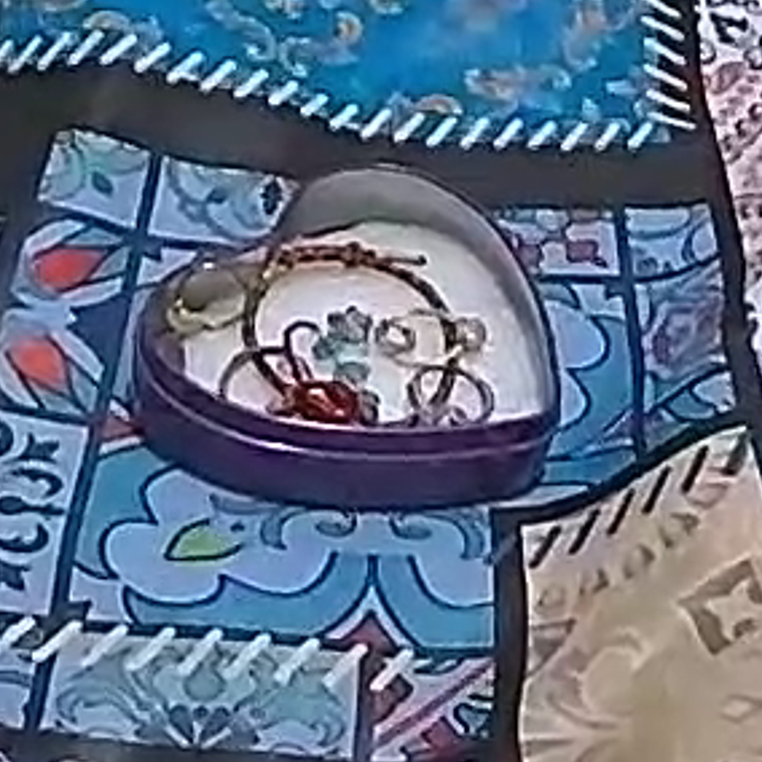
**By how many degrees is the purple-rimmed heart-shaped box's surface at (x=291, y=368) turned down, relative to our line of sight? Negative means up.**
-38

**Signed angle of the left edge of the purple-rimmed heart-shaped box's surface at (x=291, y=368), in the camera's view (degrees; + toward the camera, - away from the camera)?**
10

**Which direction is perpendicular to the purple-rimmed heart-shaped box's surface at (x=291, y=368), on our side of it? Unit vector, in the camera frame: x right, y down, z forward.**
[0.16, -0.61, -0.78]

